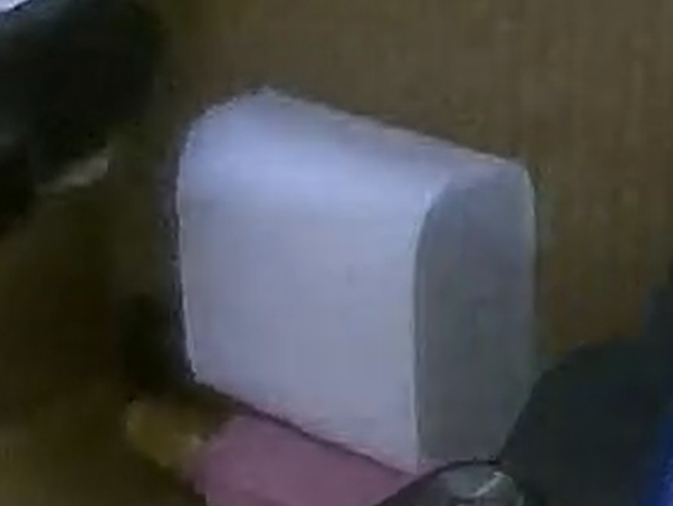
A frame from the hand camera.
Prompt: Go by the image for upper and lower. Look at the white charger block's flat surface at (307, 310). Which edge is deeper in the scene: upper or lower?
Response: the lower edge

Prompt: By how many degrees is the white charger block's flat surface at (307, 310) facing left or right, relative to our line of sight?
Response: 43 degrees left

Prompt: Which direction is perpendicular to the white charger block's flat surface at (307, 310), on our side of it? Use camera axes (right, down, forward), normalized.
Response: [-0.64, 0.22, -0.74]

